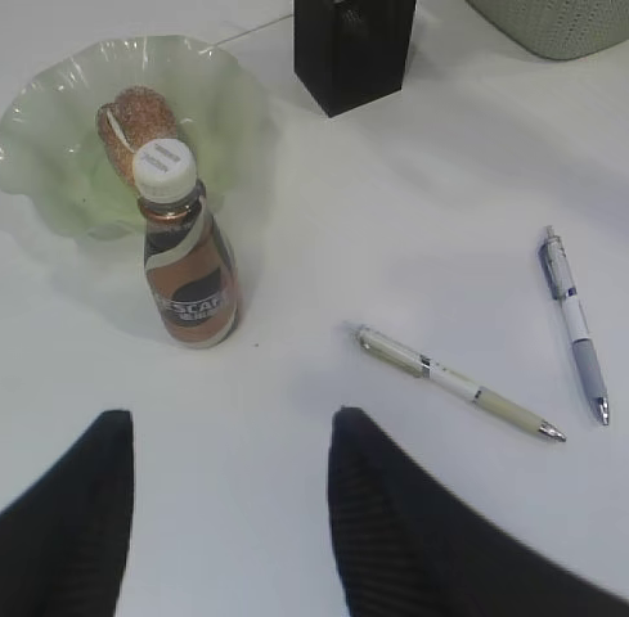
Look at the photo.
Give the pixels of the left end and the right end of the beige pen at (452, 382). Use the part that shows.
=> (354, 332) and (565, 439)
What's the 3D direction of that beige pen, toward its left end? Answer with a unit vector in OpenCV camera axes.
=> x=-0.86, y=-0.44, z=0.25
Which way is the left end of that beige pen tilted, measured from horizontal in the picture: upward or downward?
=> Up.
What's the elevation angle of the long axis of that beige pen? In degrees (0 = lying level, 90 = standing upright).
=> 1 degree.
